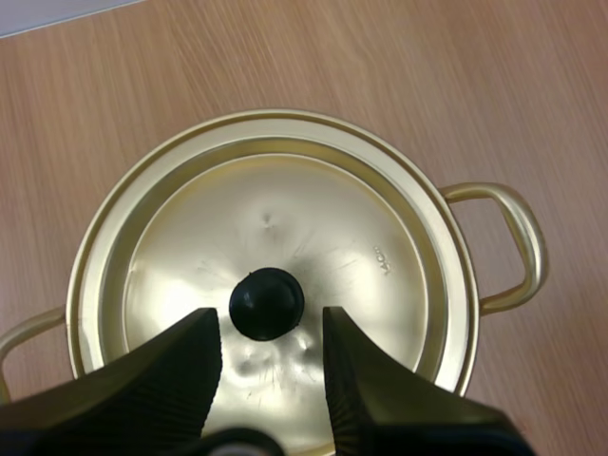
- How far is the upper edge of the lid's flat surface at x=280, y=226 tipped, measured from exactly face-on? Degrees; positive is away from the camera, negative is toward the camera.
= 7
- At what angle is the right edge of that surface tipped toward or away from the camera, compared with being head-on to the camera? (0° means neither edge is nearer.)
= toward the camera by 5 degrees
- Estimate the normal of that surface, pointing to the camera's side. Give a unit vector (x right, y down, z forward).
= (-0.02, -0.11, -0.99)
